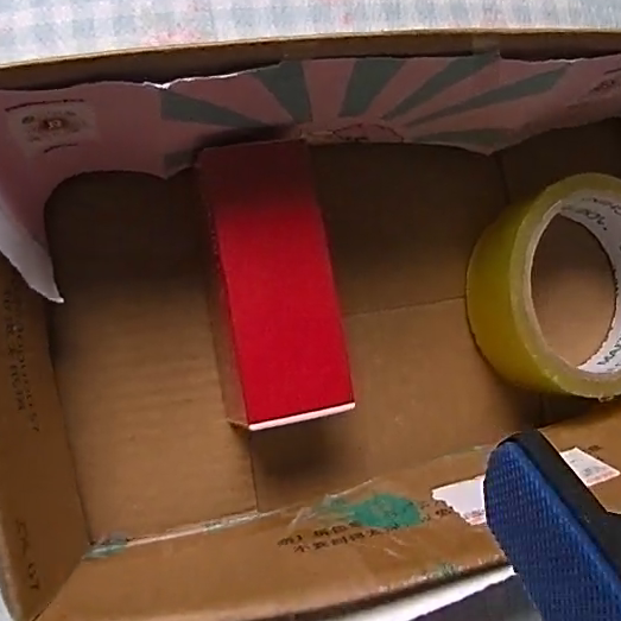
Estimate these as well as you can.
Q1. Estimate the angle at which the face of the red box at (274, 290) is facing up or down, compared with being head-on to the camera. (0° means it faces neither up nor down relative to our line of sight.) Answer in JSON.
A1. {"direction": "up", "degrees": 6}

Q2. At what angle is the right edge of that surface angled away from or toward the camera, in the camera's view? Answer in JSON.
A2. {"direction": "away", "degrees": 13}

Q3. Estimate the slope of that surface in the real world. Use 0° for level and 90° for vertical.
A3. 4°

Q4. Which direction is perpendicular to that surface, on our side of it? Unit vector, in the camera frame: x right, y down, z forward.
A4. (0.26, -0.07, -0.96)

